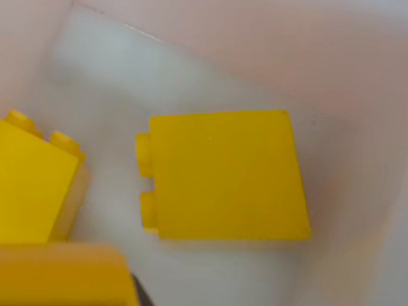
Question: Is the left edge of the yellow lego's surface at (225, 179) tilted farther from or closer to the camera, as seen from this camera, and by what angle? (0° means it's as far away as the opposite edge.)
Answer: 4° closer to the camera.

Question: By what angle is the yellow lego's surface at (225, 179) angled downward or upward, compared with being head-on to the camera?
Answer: 8° upward.

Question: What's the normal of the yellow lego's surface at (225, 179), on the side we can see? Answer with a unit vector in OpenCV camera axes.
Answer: [0.04, -0.17, -0.98]

